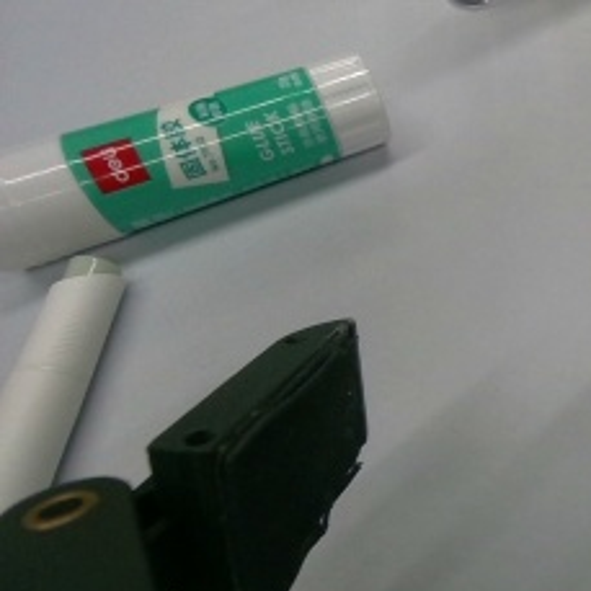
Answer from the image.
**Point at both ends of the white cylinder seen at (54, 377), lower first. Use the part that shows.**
(7, 509) and (93, 258)

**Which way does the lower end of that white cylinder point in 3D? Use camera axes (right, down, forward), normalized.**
(-0.12, 0.89, -0.45)

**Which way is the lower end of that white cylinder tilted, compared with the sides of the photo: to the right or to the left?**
left

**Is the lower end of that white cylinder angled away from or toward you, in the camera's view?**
toward

